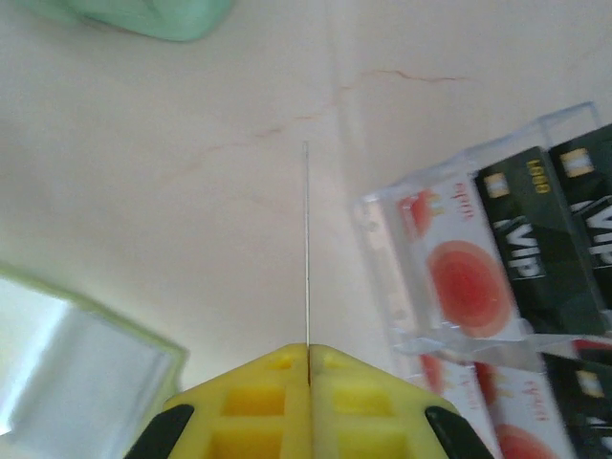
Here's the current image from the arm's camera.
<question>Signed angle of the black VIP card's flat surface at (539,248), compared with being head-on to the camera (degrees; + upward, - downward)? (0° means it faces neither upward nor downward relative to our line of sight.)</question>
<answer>-8</answer>
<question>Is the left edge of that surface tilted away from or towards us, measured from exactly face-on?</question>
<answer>Away.</answer>
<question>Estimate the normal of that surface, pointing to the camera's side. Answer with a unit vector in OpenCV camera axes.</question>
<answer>[-0.78, 0.10, -0.61]</answer>
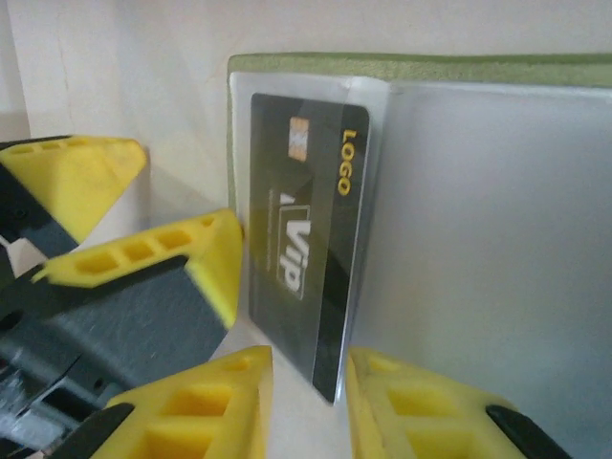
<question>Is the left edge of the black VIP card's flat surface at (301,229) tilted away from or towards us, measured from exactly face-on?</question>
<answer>Away.</answer>
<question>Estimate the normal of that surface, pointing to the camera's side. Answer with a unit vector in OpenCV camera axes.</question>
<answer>[-0.73, 0.20, -0.65]</answer>
